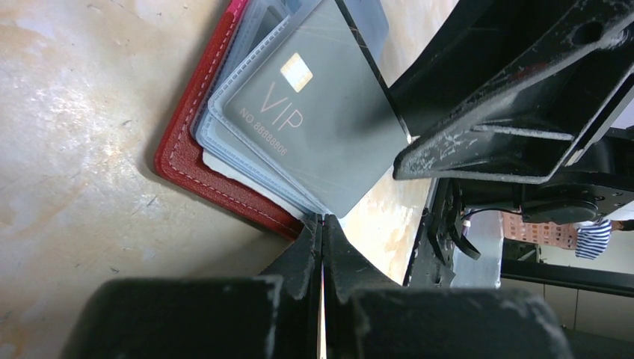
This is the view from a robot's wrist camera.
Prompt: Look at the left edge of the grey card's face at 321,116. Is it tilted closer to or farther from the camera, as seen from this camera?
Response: Closer to the camera

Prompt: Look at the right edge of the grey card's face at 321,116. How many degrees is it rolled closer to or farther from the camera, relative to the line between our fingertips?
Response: 38° farther from the camera

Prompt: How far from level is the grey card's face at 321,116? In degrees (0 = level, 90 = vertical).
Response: 28°

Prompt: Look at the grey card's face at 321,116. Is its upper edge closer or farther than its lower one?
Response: Closer

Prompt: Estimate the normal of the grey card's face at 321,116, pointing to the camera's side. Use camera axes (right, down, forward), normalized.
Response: x=0.60, y=0.43, z=-0.68

